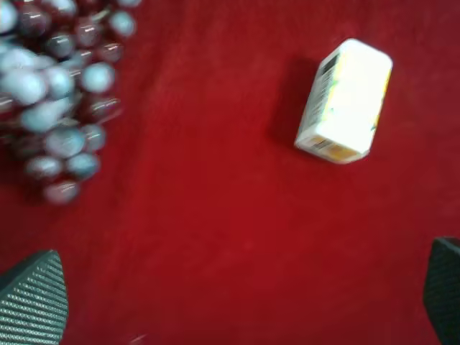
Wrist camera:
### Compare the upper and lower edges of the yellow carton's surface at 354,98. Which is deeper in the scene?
Upper.

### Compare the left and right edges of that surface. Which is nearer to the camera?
Left.

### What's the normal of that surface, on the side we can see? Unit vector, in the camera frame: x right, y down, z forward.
(0.24, -0.18, -0.96)

